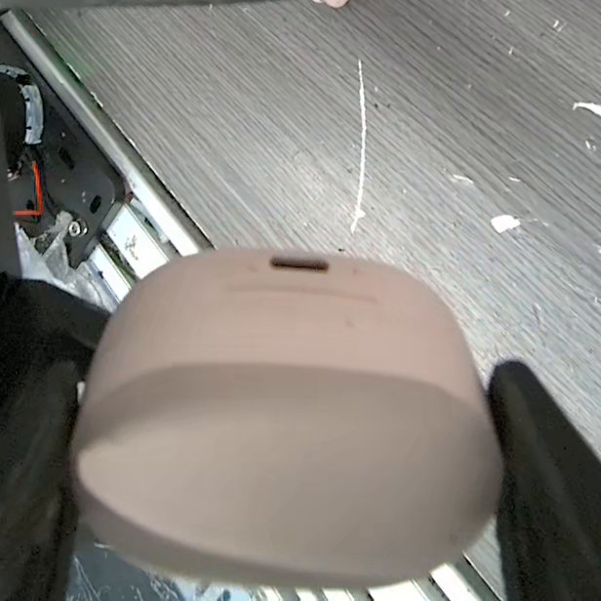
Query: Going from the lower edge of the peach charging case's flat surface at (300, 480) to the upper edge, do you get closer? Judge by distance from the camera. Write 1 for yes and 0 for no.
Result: 1
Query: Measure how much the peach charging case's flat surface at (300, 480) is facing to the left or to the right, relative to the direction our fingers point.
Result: 0 deg
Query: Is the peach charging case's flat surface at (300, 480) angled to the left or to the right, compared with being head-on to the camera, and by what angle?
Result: 2 deg right
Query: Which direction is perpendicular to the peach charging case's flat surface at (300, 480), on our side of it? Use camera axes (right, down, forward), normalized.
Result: [0.02, 0.60, -0.80]
